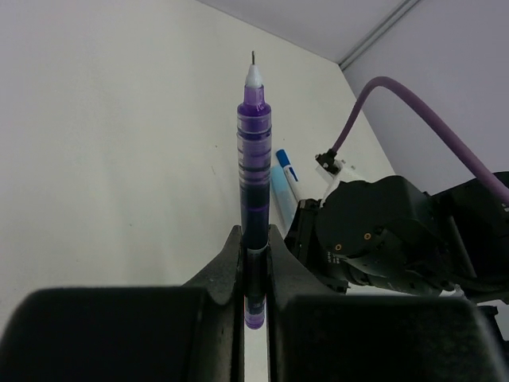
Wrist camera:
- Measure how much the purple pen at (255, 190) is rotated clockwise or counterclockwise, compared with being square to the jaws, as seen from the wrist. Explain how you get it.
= Ends: upper (254, 52); lower (255, 328)
Axis, lower to upper (right, down, forward): x=0.00, y=-0.83, z=-0.55
Fingers: x=0.01, y=-0.77, z=0.64
Result: 1° clockwise.
